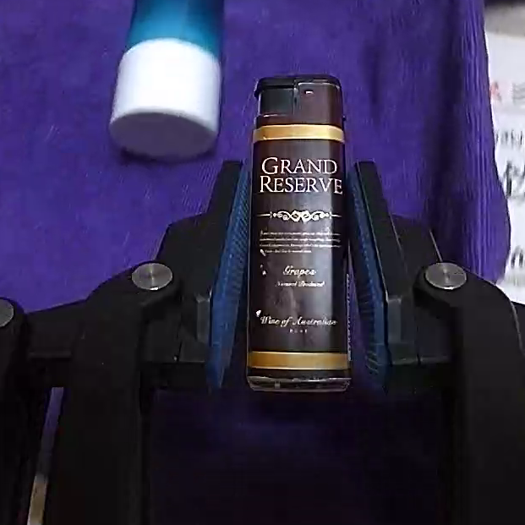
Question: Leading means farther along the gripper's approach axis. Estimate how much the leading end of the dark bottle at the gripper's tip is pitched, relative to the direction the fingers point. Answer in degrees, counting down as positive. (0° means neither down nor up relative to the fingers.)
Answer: -42

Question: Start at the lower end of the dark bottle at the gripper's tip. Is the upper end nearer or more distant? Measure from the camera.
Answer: more distant

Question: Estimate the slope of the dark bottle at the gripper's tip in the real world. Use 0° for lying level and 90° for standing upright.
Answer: 4°

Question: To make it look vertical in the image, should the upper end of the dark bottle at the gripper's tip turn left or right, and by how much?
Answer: turn it 2° left

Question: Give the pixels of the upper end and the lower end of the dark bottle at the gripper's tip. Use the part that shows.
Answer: [301, 75] and [292, 390]

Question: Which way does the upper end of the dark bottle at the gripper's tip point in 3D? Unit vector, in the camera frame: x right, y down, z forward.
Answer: (0.05, -0.99, 0.16)

